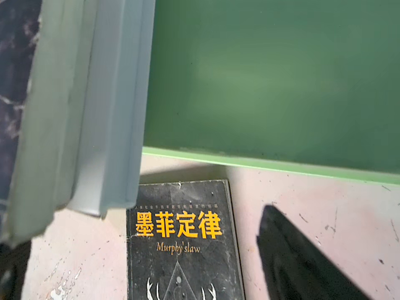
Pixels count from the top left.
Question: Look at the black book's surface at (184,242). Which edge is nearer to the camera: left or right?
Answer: Right

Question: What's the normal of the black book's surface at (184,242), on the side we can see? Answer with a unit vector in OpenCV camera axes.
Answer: x=-0.31, y=-0.03, z=-0.95

